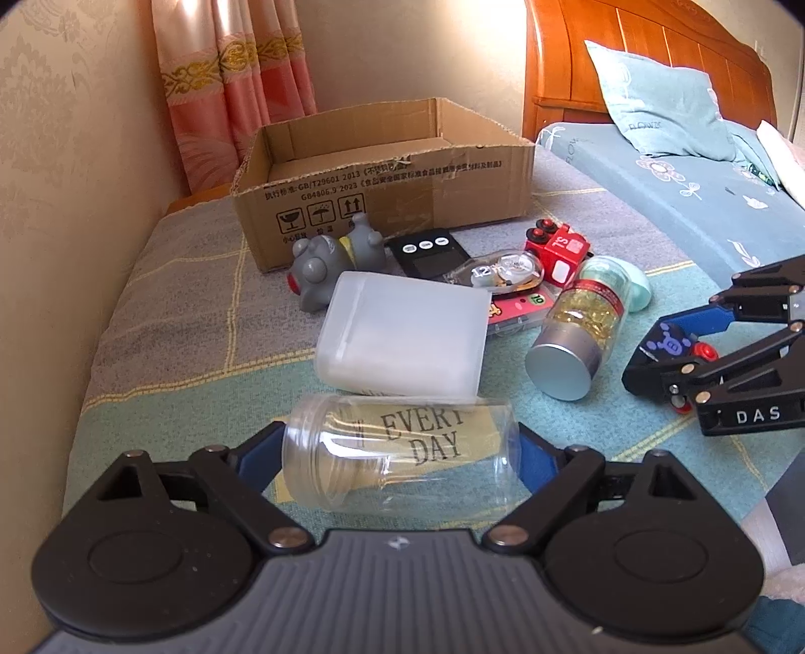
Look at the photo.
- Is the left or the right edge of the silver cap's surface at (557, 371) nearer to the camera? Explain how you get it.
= Normal (right, down, forward): (-0.61, 0.58, -0.53)
Result: Right
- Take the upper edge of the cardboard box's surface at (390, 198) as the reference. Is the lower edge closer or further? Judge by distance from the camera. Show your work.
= Normal (right, down, forward): (0.28, 0.68, -0.68)
Result: Further
